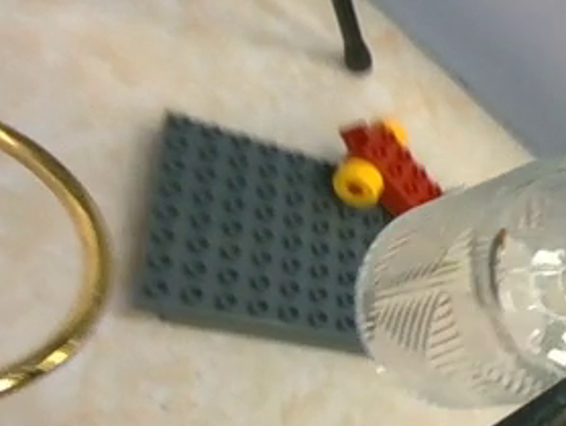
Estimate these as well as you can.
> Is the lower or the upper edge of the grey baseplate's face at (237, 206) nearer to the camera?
the lower edge
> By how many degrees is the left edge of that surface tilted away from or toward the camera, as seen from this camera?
24 degrees toward the camera
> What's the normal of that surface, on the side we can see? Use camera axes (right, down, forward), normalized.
[0.37, -0.52, -0.77]
